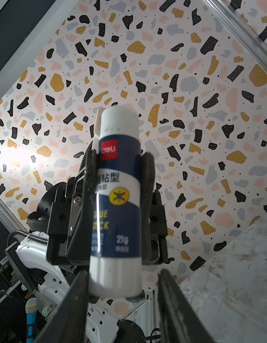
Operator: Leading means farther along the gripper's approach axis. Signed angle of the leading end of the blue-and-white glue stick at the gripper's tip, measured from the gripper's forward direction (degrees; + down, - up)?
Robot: -48
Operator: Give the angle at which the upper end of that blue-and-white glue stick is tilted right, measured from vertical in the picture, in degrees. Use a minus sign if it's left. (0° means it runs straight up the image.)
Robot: 1
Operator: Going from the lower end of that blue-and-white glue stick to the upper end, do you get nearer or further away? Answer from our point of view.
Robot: further away
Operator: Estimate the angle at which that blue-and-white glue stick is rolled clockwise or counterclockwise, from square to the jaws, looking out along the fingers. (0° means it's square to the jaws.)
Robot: clockwise by 1 degree
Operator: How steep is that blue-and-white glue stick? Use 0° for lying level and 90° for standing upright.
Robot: 45 degrees
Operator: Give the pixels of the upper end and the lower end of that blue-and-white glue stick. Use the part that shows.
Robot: (119, 106) and (116, 297)
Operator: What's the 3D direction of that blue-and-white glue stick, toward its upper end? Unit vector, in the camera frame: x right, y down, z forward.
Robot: [0.00, -0.97, 0.26]
